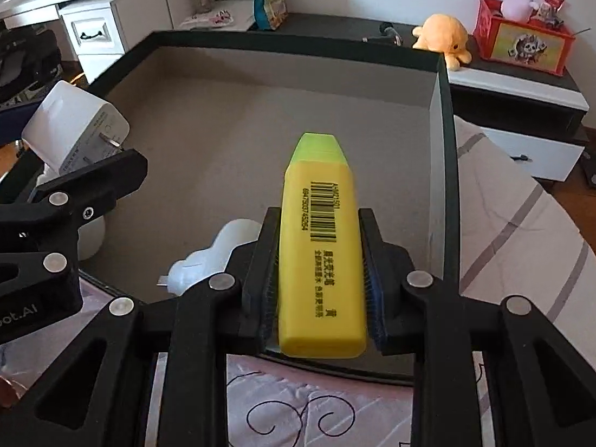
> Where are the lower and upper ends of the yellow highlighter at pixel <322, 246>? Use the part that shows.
<321, 358> and <322, 133>
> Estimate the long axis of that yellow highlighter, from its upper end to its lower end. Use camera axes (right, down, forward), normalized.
x=-0.05, y=0.79, z=-0.61
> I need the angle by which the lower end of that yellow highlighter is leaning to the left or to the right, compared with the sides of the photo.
0 degrees
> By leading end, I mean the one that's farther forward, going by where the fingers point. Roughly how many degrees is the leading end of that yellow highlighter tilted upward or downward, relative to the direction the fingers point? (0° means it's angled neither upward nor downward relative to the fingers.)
23 degrees up
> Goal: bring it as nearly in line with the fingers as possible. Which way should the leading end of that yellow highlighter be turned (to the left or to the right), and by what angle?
turn it 1 degree left
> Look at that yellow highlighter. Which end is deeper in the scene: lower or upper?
upper
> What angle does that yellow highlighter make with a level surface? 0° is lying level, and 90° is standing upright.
5 degrees
